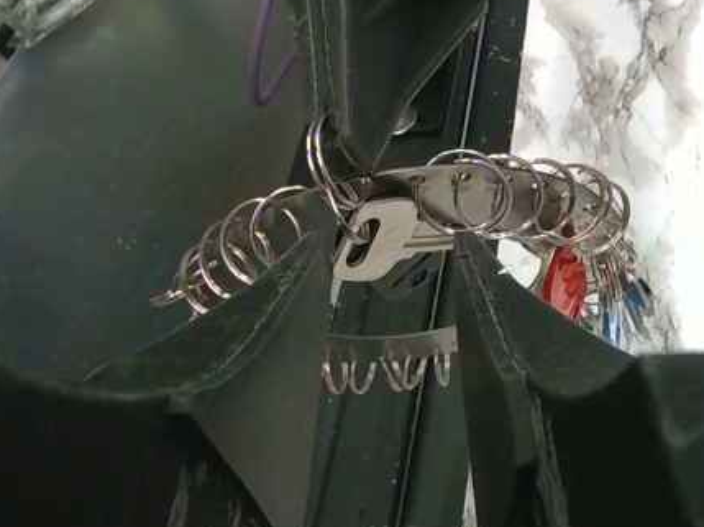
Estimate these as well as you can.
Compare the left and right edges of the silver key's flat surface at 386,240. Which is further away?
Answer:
Right
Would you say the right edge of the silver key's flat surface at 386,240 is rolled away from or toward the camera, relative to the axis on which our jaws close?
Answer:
Away
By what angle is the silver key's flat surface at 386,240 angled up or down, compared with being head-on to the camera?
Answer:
36° down
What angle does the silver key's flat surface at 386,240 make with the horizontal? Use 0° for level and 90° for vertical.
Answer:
69°
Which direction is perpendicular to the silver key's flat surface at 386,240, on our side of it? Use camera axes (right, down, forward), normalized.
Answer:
x=0.14, y=0.61, z=-0.78
